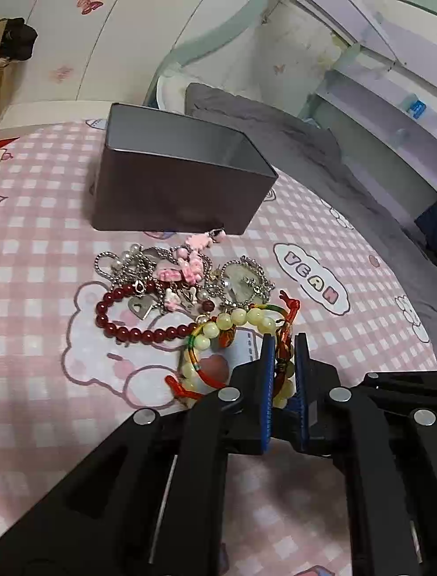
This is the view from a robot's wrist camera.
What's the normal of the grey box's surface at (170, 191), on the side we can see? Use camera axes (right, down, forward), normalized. [0.33, 0.81, -0.49]
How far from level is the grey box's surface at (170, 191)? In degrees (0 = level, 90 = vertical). 90°
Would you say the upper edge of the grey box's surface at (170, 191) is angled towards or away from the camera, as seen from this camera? towards
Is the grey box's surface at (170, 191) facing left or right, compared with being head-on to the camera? right
